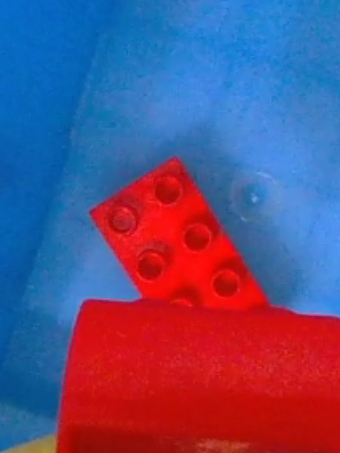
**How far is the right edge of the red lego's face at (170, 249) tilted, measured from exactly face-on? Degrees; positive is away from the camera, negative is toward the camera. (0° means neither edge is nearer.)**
0

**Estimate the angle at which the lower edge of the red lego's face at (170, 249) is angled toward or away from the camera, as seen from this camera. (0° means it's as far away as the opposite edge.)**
4 degrees away from the camera.

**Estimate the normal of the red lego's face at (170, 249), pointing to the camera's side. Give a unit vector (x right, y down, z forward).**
x=0.00, y=0.04, z=-1.00

